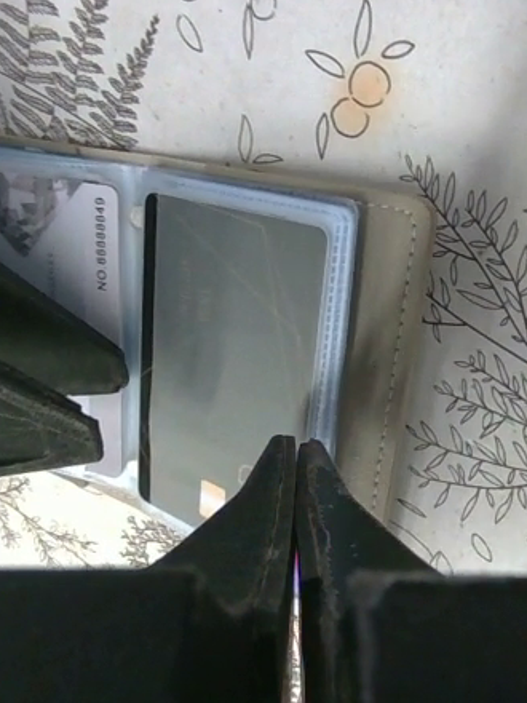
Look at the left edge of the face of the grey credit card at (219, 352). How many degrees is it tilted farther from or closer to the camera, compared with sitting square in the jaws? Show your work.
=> Normal (right, down, forward): x=-0.60, y=0.20, z=-0.78
Line between the fingertips: x=1.00, y=-0.01, z=-0.06
Result: Farther by 33°.
